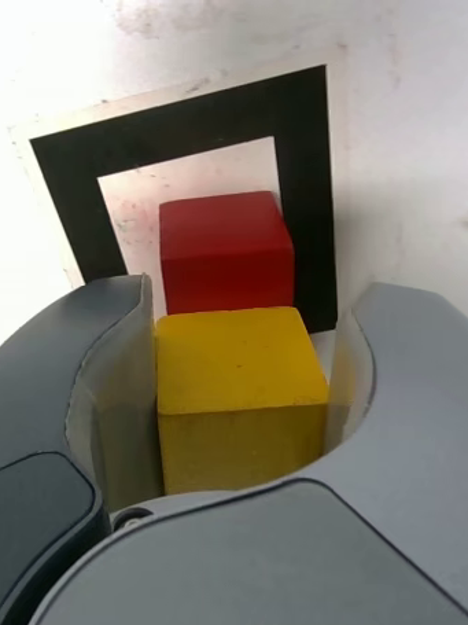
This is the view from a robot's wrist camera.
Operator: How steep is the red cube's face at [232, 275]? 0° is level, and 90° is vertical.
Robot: 5°.
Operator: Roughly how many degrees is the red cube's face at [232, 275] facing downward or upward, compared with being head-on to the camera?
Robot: 28° down.
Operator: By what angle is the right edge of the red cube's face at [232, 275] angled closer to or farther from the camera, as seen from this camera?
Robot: 5° farther.
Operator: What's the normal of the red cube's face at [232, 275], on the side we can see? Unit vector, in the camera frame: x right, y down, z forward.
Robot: (0.08, 0.52, -0.85)
